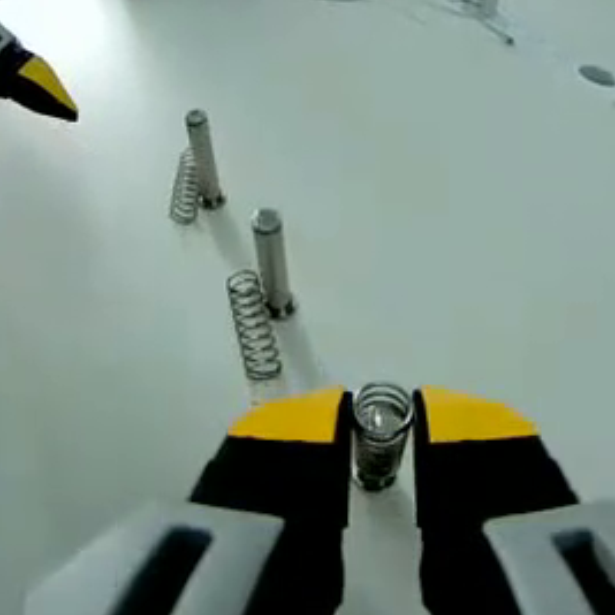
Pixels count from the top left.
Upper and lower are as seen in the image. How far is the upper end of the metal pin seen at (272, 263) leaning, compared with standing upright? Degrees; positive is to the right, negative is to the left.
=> -1
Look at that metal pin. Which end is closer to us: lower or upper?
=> upper
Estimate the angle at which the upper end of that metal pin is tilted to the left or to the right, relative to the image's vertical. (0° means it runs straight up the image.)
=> left by 10 degrees
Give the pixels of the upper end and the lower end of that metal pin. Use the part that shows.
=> (263, 208) and (282, 318)
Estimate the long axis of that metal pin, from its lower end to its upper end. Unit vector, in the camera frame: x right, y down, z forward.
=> (-0.06, -0.58, -0.81)
